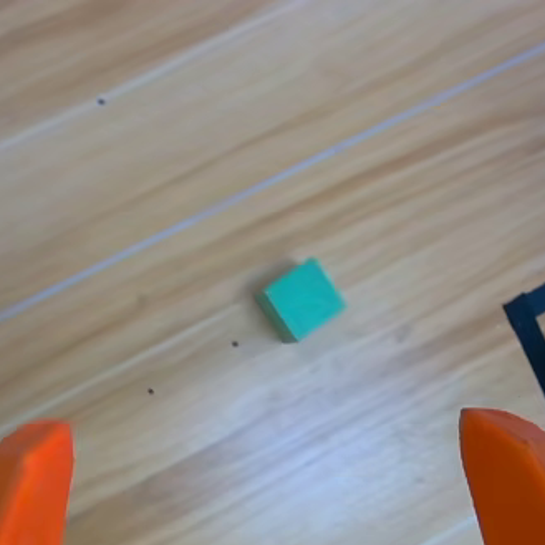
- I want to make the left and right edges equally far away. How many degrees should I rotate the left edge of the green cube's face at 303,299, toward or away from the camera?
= Turn it 13° away from the camera.
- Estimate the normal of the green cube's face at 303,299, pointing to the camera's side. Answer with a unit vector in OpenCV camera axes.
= x=0.18, y=-0.13, z=-0.97
